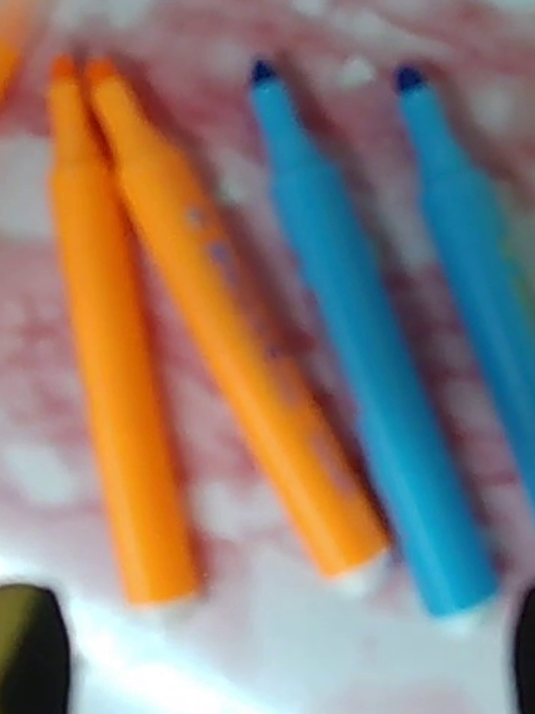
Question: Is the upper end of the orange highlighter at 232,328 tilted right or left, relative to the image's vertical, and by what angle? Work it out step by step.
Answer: Ends: upper 99,60; lower 371,587
Result: 27° left

